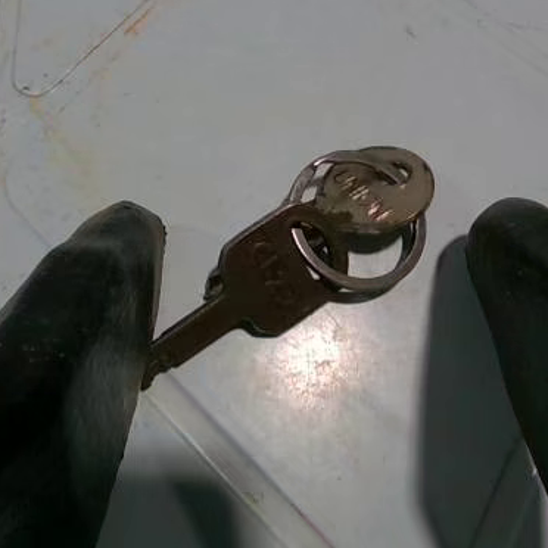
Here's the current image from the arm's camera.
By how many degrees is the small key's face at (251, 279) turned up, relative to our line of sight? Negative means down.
5

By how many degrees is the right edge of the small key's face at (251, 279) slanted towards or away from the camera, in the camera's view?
5° away

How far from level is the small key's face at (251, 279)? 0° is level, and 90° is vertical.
12°

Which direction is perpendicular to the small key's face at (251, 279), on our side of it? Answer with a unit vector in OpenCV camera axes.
[0.13, -0.10, -0.99]

